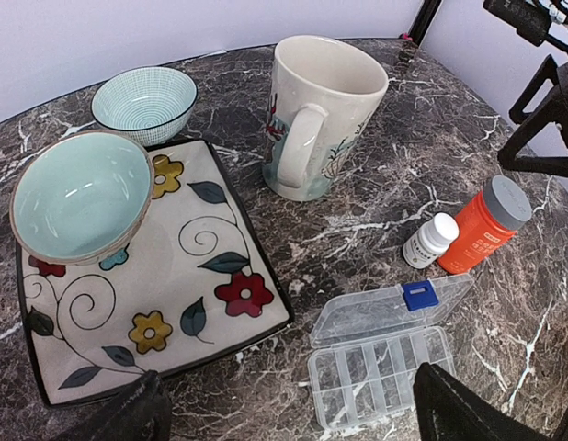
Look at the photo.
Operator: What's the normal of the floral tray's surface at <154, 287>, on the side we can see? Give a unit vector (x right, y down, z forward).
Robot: x=0.17, y=-0.54, z=-0.83
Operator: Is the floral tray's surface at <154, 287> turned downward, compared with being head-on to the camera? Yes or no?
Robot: No
